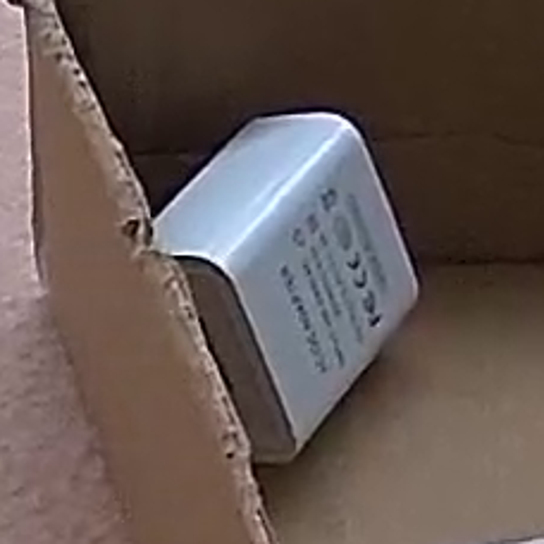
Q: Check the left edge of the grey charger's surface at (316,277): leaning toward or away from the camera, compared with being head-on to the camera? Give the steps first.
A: Normal (right, down, forward): x=0.81, y=-0.04, z=-0.58
Result: Toward.
